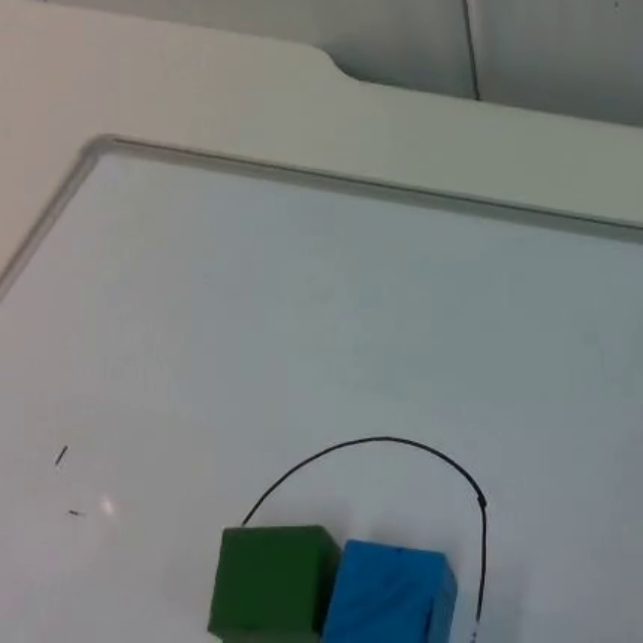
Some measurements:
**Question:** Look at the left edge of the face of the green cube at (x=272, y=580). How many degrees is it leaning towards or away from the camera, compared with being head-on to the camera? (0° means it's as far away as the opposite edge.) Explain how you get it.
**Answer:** Normal (right, down, forward): x=-0.24, y=-0.50, z=-0.83
Result: 17° away from the camera

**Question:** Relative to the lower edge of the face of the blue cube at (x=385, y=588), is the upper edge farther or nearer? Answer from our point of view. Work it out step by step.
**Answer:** Normal (right, down, forward): x=-0.24, y=-0.51, z=-0.82
Result: farther

